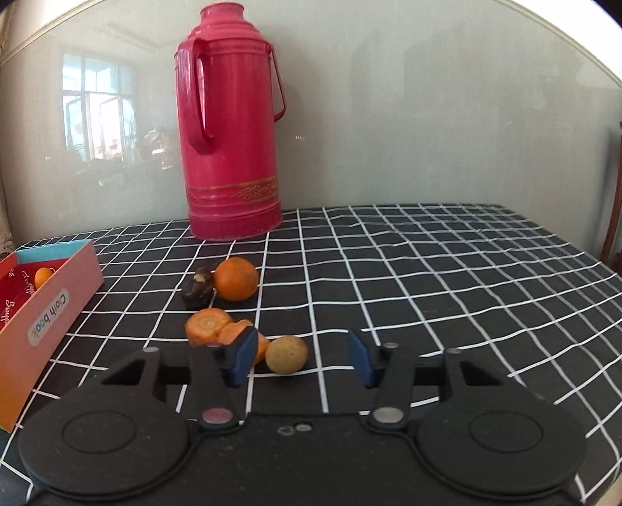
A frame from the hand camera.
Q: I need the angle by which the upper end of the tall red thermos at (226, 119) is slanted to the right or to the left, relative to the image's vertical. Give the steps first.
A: Ends: upper (228, 1); lower (233, 240)
Result: 1 degree to the left
